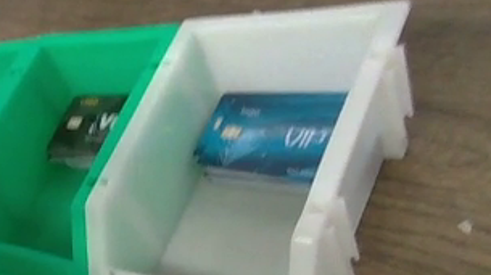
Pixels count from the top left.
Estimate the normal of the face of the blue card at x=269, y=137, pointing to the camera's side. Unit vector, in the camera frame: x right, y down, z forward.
[-0.29, -0.63, -0.72]
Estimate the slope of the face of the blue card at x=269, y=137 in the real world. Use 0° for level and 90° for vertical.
1 degree.
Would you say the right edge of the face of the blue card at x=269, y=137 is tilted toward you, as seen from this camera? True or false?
True.
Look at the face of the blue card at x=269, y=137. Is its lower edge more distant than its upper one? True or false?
False.
